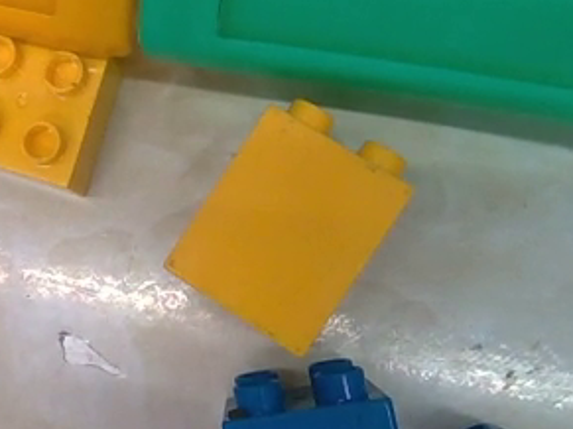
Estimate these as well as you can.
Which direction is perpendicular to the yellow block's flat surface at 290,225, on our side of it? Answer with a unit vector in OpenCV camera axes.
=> [0.05, -0.10, -0.99]
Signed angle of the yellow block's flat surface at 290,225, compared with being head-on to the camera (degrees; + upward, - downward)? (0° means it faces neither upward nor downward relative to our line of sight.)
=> 5
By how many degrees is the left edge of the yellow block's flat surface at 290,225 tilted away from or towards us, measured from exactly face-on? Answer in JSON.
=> {"direction": "towards", "degrees": 3}
